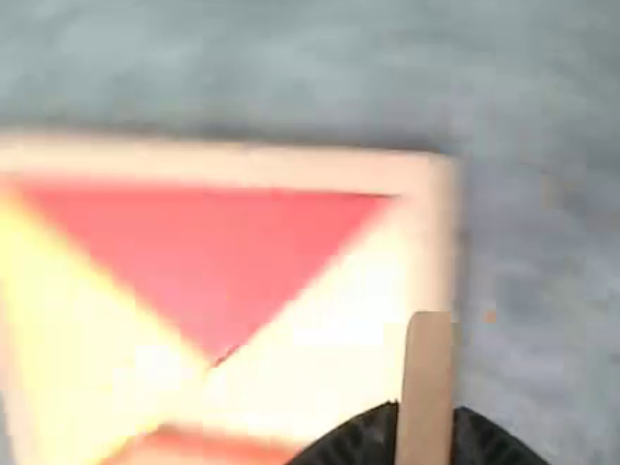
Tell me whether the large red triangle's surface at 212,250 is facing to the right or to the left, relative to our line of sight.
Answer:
to the left
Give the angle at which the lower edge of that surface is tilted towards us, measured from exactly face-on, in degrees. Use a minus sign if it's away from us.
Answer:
-20
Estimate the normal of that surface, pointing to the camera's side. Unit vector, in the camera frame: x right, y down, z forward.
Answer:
x=-0.21, y=0.30, z=-0.93
